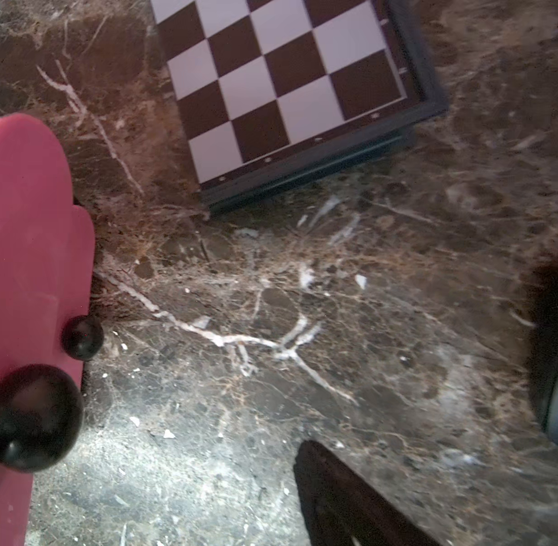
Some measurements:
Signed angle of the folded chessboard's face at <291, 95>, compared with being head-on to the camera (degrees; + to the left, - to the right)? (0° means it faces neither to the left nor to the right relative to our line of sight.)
-2
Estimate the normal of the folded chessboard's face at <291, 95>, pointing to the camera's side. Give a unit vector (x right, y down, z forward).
(0.05, -0.06, -1.00)
